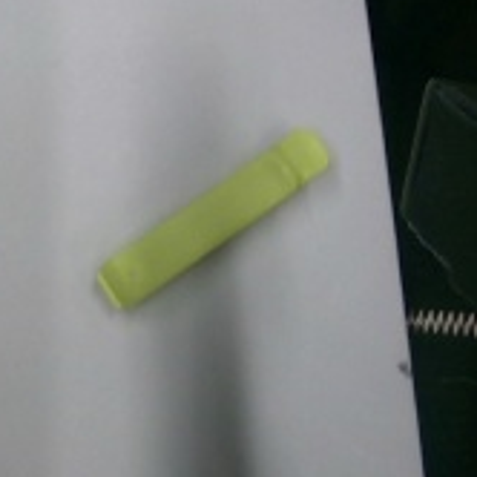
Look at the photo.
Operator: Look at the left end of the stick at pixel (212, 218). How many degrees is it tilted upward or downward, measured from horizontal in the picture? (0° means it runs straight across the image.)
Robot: 35° down
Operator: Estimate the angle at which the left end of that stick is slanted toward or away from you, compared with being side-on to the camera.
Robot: 9° toward
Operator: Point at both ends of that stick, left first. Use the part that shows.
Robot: (104, 295) and (323, 139)
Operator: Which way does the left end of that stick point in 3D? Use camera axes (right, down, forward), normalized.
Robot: (-0.80, 0.58, -0.17)
